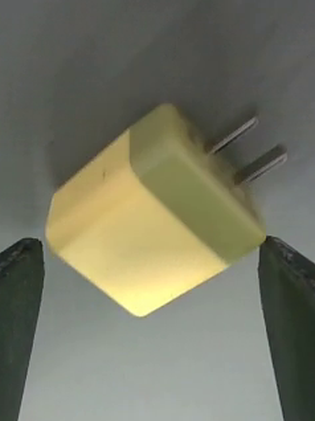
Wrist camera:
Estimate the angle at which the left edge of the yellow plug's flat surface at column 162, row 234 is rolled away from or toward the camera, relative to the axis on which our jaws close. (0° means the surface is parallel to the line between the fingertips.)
toward by 3 deg
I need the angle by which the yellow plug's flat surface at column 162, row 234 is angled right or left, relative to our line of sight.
right by 4 deg
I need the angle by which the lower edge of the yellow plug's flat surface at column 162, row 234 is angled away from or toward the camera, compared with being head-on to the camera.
away by 37 deg
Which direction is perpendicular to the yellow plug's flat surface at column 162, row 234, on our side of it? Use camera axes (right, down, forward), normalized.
[0.05, 0.56, -0.83]
